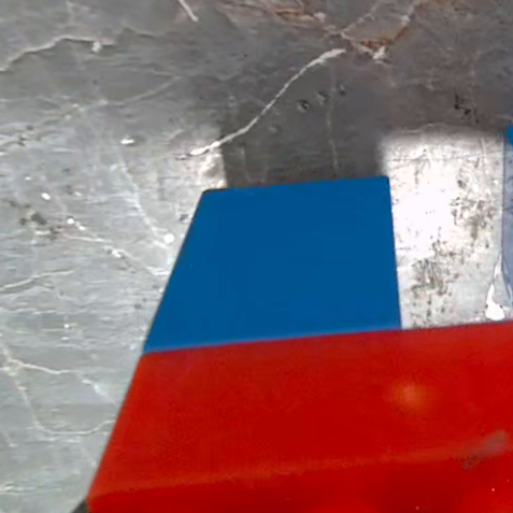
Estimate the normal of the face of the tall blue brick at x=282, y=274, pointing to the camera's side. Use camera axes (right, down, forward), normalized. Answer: (-0.08, -0.85, -0.51)
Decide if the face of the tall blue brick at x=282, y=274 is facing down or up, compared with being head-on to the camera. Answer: Up
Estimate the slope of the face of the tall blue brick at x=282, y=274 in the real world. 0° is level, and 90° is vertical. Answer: 87°
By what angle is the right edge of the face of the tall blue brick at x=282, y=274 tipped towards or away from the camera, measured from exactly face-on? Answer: 7° towards
